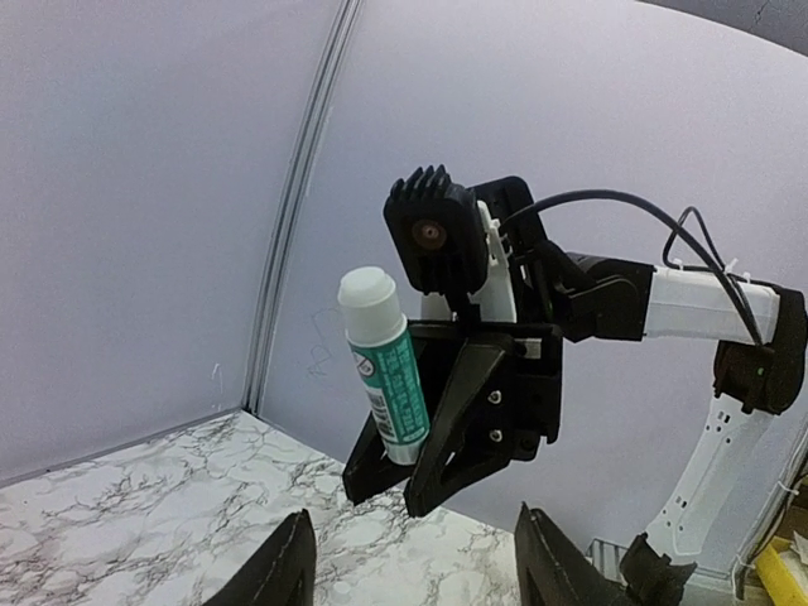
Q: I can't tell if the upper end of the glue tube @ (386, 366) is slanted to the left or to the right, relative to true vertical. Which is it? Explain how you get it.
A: Ends: upper (361, 267); lower (412, 464)
Axis, lower to upper (right, down, forward): [-0.17, -0.84, -0.51]
Up: [0.24, -0.96, -0.14]
Result: Left
